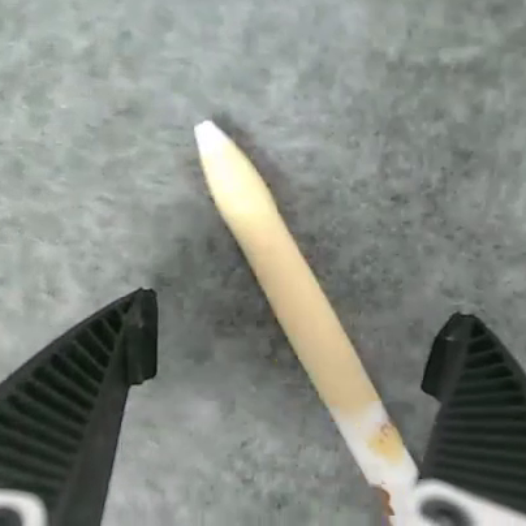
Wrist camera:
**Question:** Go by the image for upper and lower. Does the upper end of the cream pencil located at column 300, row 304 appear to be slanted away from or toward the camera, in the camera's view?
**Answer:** Toward the camera

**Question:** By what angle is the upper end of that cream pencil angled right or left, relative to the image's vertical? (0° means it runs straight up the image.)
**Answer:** Left by 28 degrees

